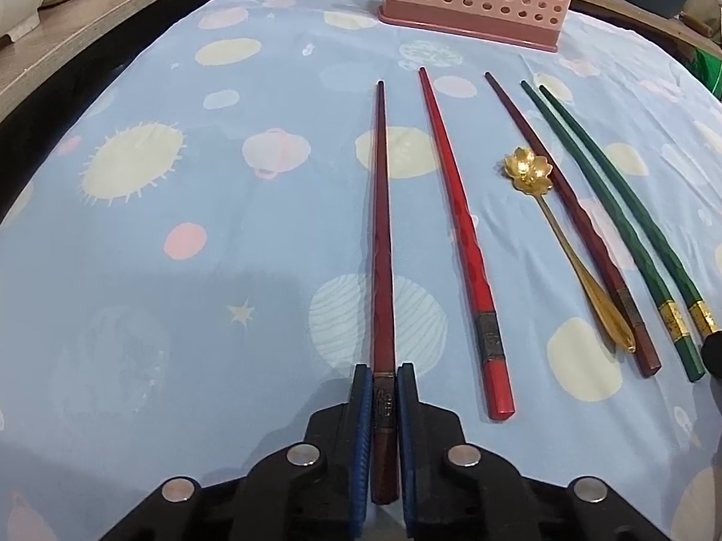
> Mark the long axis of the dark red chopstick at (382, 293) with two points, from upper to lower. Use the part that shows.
(379, 81) and (386, 504)
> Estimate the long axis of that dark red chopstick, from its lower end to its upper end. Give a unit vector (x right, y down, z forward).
(0.02, -0.77, 0.63)
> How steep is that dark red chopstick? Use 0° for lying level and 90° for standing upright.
3 degrees
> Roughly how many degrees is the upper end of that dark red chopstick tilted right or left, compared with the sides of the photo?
1 degree left
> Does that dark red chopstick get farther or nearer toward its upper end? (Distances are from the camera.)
farther
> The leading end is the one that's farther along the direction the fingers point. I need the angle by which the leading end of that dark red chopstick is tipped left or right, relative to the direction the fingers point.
1 degree left
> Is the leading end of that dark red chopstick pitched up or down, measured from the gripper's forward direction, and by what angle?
35 degrees up
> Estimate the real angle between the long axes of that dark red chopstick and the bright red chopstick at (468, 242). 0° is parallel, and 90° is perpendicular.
3 degrees
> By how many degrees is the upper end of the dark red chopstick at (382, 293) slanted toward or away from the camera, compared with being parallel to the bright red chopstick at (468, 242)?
2 degrees away
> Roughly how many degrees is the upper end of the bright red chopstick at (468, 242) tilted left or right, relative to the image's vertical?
13 degrees left
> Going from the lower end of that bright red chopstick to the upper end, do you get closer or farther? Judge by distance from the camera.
farther
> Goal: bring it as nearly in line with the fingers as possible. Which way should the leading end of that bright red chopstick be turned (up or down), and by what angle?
turn it 37 degrees down
